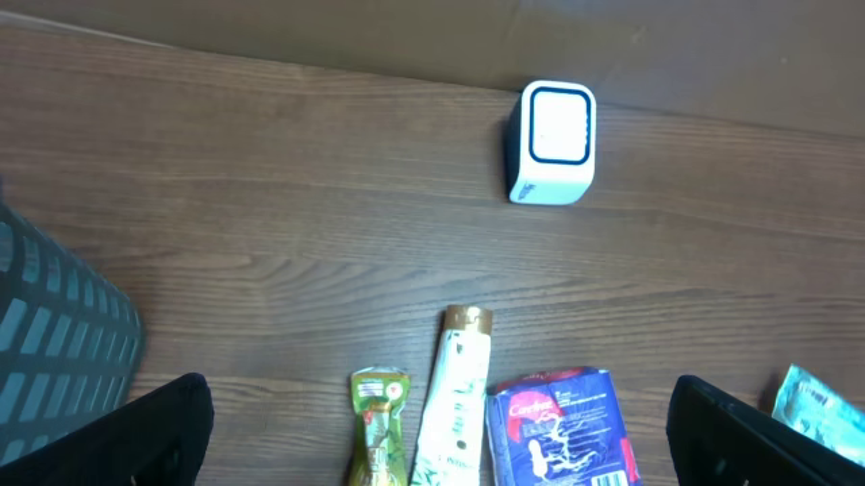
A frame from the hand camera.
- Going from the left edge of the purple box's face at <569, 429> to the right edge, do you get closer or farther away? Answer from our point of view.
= farther away
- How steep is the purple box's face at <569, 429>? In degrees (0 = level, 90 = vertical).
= 4°
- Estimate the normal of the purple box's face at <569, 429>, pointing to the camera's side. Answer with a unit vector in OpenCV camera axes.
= x=0.12, y=-0.36, z=-0.93
